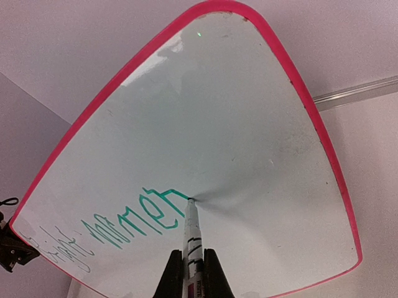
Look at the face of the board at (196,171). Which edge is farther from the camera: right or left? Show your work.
Normal (right, down, forward): x=-0.10, y=0.52, z=-0.85
Result: The left edge
